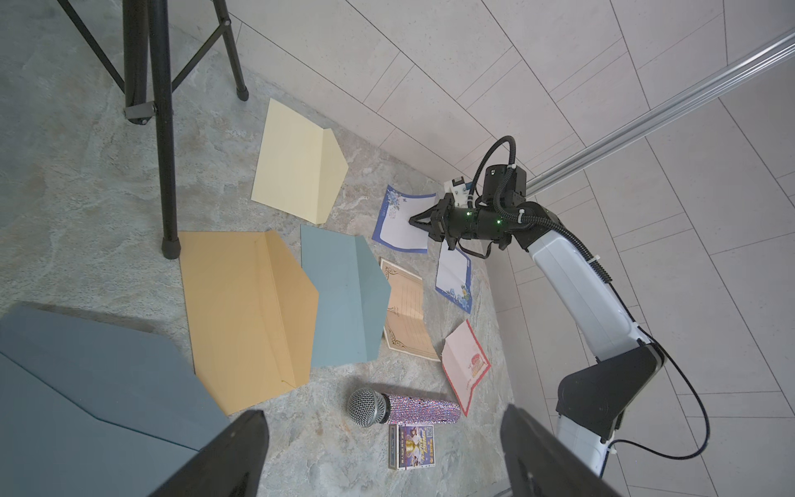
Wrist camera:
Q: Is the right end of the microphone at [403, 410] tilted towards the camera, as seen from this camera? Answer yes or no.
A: No
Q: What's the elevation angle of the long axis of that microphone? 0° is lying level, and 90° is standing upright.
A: 1 degree
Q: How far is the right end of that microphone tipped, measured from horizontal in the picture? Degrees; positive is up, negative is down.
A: -4
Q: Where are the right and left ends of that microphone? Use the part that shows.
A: [461, 413] and [346, 406]
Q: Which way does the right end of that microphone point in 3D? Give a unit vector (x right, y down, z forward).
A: (0.74, 0.35, 0.58)
